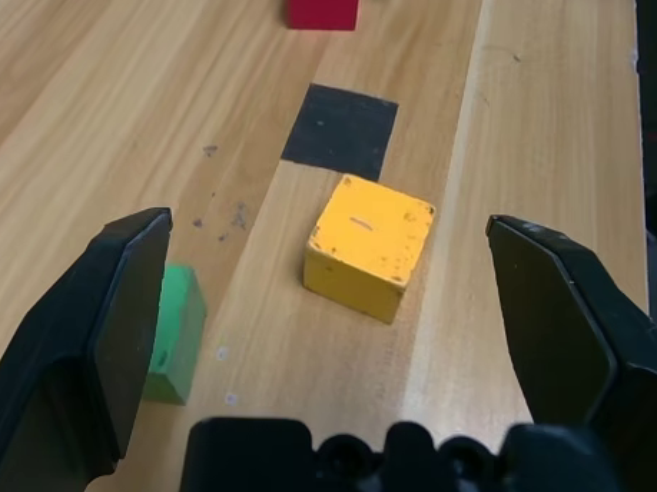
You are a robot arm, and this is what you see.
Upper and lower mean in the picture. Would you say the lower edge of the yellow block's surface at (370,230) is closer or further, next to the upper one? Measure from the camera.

Closer.

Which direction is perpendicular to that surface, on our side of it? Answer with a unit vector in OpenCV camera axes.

x=0.04, y=-0.49, z=-0.87

